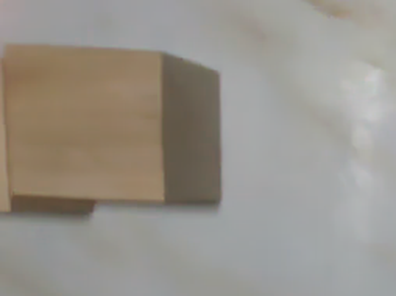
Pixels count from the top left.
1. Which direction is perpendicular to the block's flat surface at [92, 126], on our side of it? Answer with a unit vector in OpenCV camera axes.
x=-0.40, y=-0.04, z=-0.92
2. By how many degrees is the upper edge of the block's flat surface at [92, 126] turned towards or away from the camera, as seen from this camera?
Away from the camera by 4 degrees
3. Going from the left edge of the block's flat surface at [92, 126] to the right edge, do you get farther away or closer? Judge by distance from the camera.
Closer
